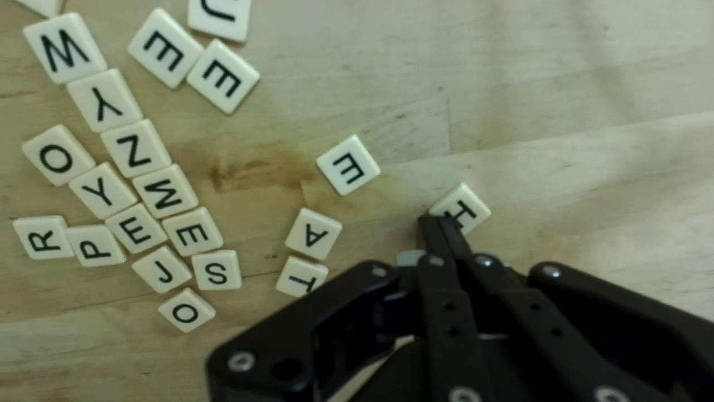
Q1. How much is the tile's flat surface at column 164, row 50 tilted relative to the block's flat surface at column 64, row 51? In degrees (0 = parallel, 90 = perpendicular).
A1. 1°

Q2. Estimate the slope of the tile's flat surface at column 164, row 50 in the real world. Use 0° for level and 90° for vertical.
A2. 1°

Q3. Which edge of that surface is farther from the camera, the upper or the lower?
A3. Lower

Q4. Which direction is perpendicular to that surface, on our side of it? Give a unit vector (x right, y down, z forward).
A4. (0.03, 0.46, -0.89)

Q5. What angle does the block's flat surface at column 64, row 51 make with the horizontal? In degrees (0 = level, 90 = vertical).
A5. 1°

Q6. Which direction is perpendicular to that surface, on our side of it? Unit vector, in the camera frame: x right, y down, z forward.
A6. (0.04, 0.45, -0.89)

